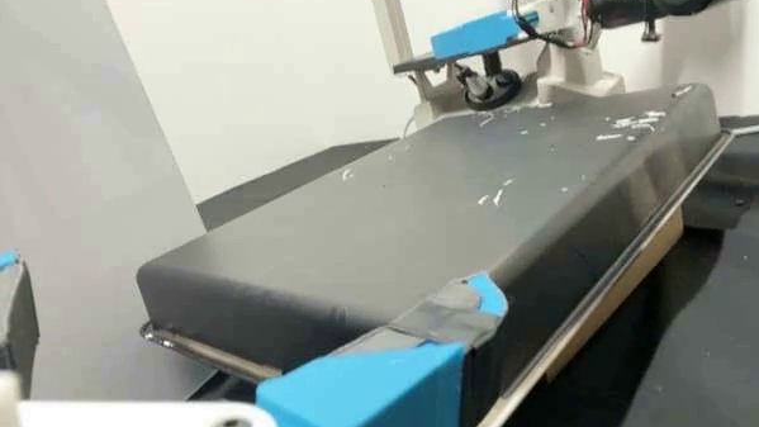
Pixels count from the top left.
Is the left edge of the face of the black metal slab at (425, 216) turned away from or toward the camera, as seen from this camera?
Away.
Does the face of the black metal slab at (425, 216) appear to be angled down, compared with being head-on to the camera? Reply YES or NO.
NO
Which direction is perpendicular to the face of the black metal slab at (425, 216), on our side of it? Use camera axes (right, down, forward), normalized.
(-0.27, -0.91, -0.30)
